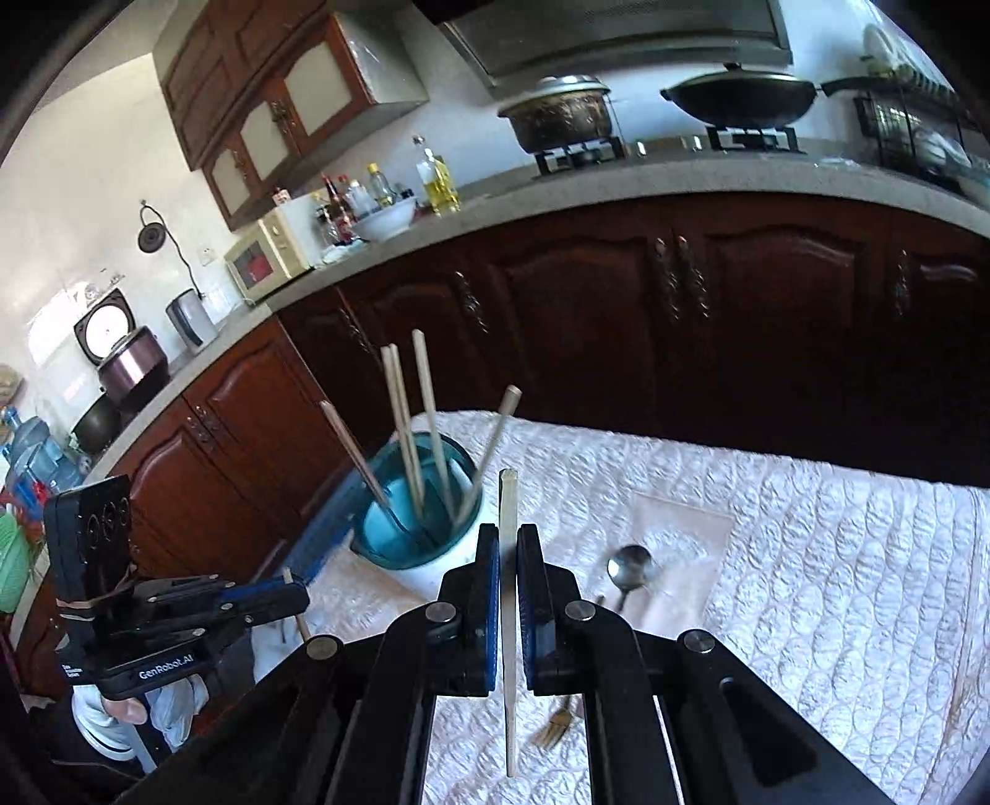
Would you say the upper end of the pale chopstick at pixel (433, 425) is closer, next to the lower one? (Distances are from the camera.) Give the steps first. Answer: Ends: upper (417, 329); lower (452, 520)
Axis, lower to upper (right, down, forward): [-0.12, -0.96, -0.26]
Result: Yes
